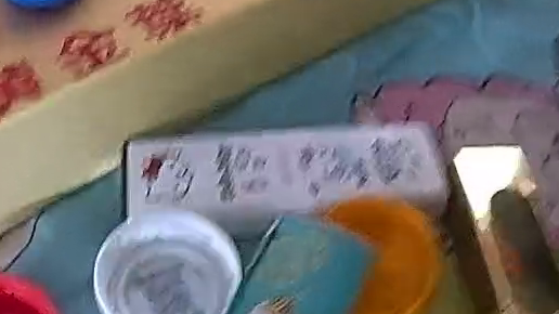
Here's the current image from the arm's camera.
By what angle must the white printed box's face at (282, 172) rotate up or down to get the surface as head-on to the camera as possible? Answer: turn it 40 degrees down
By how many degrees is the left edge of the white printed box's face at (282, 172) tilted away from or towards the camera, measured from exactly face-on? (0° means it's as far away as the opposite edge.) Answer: 5 degrees towards
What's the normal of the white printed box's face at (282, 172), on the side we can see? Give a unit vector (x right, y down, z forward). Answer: [0.07, -0.65, -0.75]
